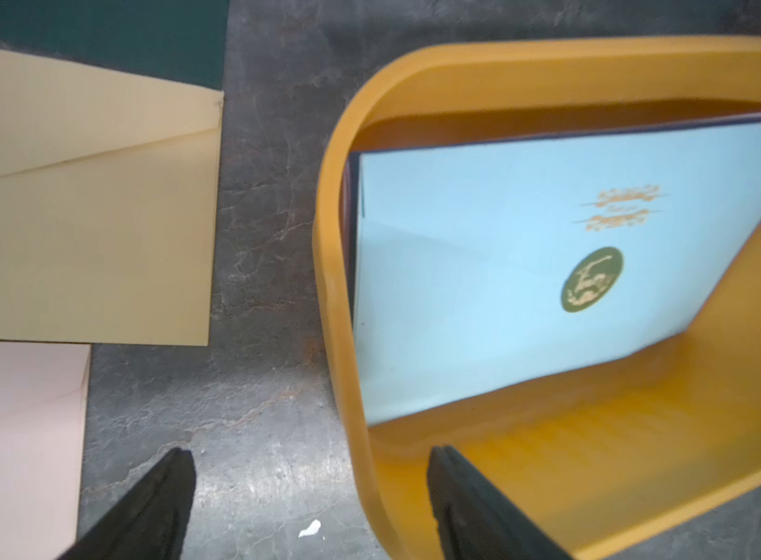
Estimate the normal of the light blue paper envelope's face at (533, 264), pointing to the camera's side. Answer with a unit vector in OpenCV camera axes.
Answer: x=0.45, y=0.39, z=-0.80
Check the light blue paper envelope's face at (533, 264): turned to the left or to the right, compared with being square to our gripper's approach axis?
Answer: To the right.
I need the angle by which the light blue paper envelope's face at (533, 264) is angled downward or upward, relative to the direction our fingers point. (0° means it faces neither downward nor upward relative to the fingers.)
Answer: Upward by 3°.
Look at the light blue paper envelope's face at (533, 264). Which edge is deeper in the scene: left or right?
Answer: The right edge.
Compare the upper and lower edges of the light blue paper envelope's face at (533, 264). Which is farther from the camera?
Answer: The lower edge.
